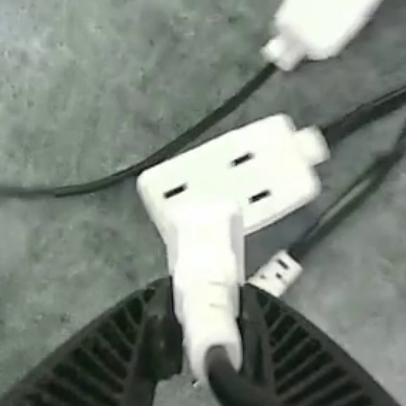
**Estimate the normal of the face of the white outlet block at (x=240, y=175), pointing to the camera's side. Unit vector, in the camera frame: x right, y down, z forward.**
[-0.01, -0.06, -1.00]

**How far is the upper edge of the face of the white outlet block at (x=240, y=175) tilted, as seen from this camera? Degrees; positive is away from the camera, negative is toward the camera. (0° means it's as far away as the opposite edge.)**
6

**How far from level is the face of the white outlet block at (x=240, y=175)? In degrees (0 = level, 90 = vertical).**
9 deg

